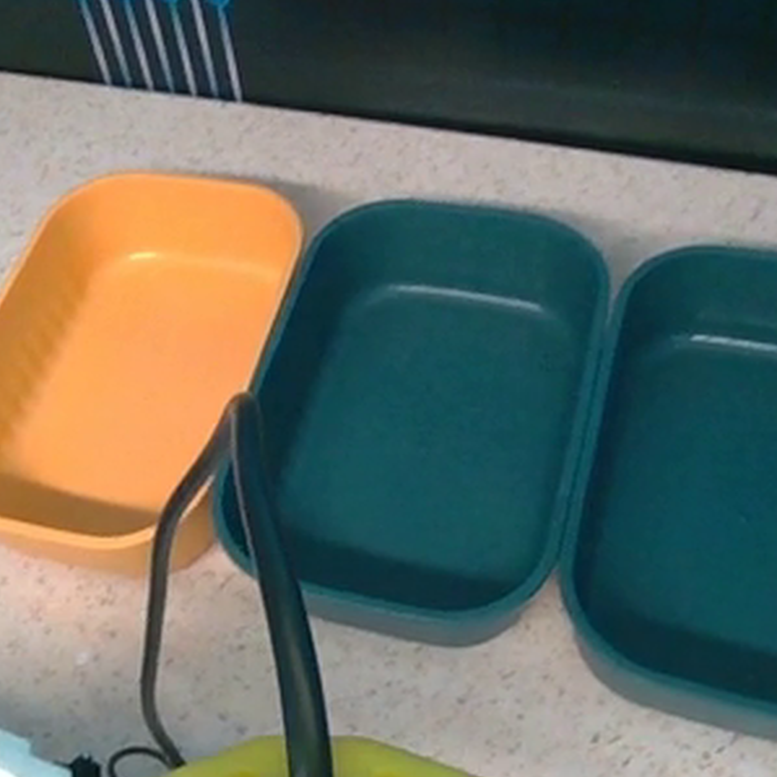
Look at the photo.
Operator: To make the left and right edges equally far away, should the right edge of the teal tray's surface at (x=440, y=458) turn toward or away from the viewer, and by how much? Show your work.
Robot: Normal (right, down, forward): x=-0.07, y=-0.57, z=-0.82
Result: Turn it 2° away from the viewer.
